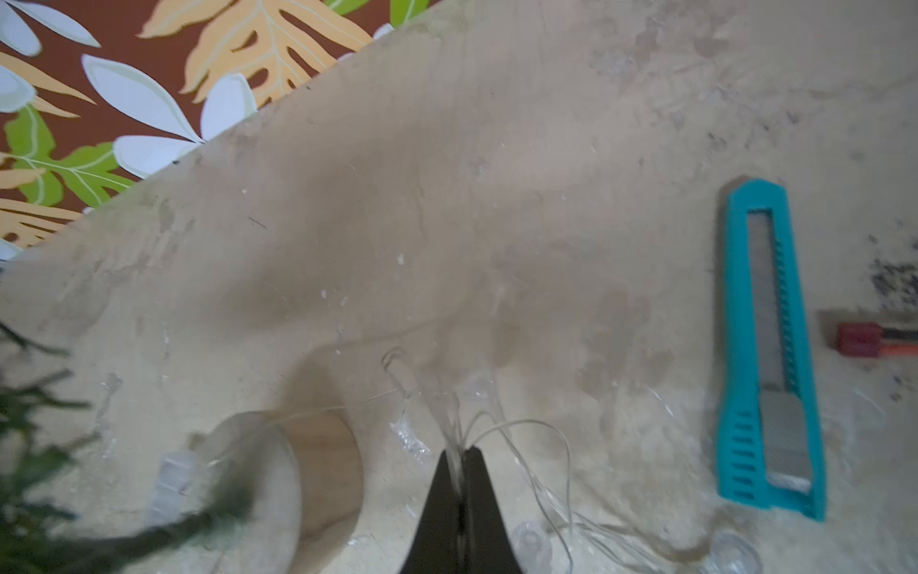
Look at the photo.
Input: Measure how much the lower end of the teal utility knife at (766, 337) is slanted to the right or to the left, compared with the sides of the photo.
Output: 5° to the right.
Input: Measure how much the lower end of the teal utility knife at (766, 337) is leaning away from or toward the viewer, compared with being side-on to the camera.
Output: 14° toward the viewer.
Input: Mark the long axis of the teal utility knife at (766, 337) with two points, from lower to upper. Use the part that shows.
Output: (780, 514) and (753, 180)
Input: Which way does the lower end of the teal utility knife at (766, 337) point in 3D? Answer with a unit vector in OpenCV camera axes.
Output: [-0.18, 0.94, -0.28]
